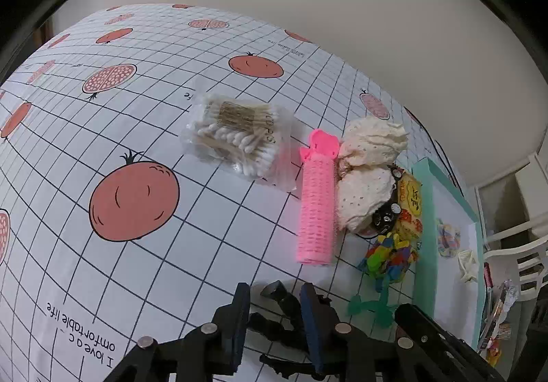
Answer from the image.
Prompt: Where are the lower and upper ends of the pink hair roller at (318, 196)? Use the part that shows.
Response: (314, 264) and (319, 129)

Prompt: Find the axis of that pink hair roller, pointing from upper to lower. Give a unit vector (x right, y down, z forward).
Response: x=-0.12, y=0.88, z=-0.46

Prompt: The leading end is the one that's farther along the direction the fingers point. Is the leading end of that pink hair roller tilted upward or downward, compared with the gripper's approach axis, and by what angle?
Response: up by 60 degrees

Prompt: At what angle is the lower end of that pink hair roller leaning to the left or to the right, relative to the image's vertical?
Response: left by 2 degrees

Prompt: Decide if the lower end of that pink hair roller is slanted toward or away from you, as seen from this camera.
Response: toward

